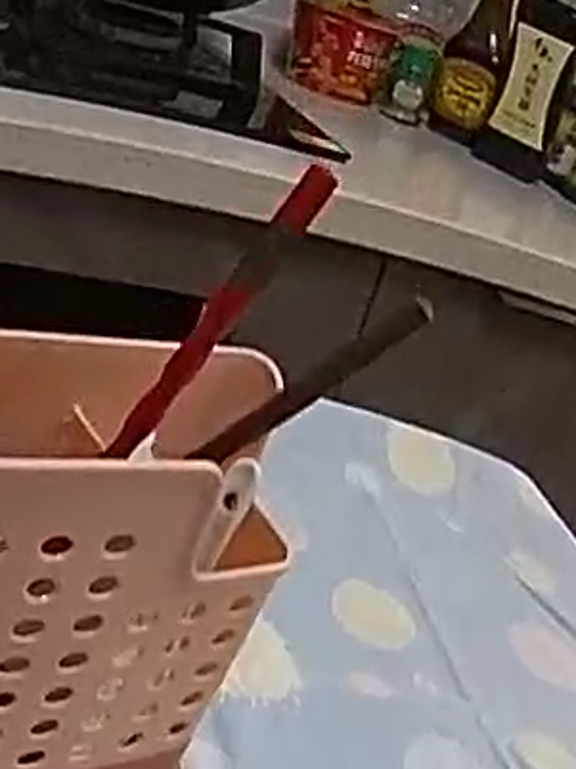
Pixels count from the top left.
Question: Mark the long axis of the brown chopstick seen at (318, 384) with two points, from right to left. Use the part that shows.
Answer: (434, 306) and (201, 462)

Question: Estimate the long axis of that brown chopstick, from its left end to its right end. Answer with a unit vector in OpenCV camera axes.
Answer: x=0.80, y=-0.54, z=-0.26

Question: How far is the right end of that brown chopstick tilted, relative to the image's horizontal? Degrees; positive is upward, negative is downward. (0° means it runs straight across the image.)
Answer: 34

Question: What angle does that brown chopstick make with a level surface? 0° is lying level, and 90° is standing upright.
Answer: 58 deg

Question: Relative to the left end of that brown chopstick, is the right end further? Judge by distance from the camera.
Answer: no

